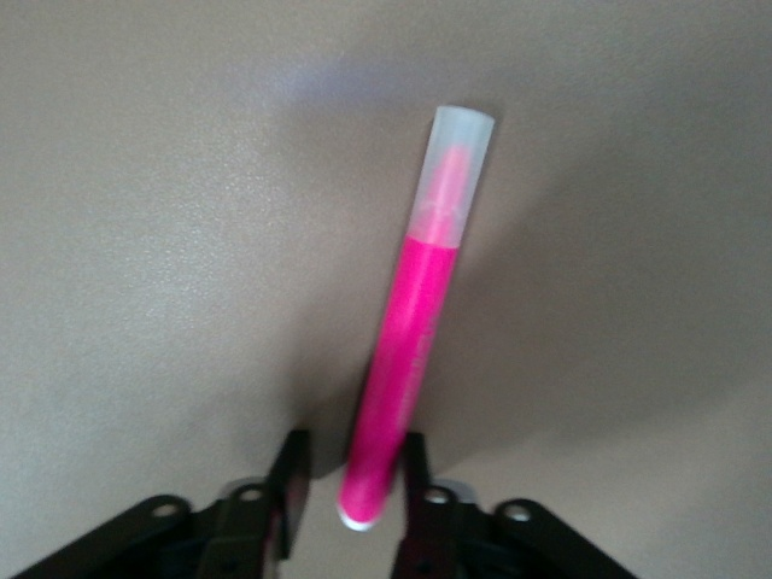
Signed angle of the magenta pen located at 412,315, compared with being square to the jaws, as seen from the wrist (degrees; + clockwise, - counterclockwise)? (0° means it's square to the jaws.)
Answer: 15
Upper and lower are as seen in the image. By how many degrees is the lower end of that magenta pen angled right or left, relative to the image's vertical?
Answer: Left by 15 degrees.
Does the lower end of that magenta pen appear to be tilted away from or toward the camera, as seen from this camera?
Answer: Away from the camera.
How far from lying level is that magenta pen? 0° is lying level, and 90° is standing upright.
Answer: 1 degree.
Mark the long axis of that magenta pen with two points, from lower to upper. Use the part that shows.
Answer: 354,529 and 468,109
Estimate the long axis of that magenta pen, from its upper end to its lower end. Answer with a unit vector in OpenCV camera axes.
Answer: [-0.24, 0.94, 0.23]
